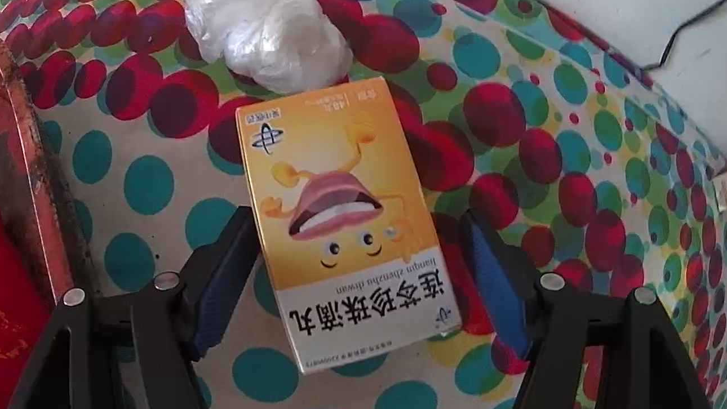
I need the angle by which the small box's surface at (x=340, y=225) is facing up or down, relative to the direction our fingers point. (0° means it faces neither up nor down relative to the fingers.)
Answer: Up by 38 degrees.
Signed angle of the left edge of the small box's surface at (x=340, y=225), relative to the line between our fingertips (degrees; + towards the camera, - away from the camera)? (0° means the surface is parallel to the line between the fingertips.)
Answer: 5
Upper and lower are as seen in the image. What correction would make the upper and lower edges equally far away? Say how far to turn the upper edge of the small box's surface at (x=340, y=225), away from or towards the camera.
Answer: Turn it towards the camera by 5 degrees.
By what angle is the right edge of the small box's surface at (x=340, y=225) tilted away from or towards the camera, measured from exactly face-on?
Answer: Away by 3 degrees.
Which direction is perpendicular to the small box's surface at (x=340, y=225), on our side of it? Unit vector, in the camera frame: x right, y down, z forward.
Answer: (0.12, -0.14, -0.98)
